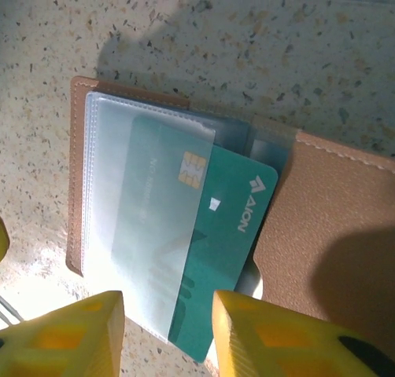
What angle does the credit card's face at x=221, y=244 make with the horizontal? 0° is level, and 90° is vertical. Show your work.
Normal (right, down, forward): x=-0.45, y=0.26, z=-0.85
Up: x=-0.47, y=0.25, z=-0.85
Result: 1 degree.

